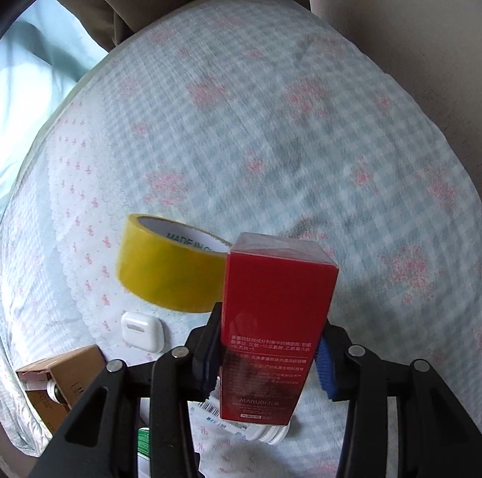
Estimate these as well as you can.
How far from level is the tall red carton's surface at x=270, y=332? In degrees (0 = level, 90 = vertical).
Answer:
14 degrees
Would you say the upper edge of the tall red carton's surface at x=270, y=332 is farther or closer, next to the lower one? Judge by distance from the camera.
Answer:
Closer
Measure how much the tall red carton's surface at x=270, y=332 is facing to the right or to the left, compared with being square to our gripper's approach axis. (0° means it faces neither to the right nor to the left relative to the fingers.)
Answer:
1 degree left
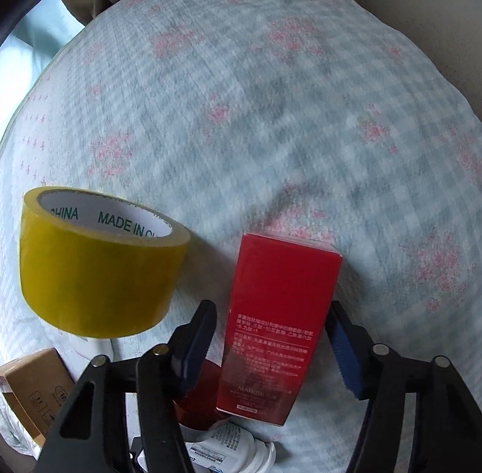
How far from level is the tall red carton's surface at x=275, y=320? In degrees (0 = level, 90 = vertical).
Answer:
1 degree
